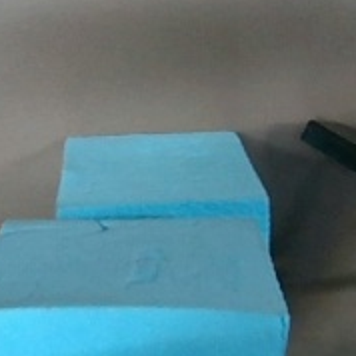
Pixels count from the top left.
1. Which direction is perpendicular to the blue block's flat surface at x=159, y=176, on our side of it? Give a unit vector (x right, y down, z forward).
(0.01, -0.95, -0.32)
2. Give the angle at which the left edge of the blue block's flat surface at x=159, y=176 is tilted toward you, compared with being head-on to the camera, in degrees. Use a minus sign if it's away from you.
1
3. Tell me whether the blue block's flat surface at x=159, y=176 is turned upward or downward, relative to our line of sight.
Up
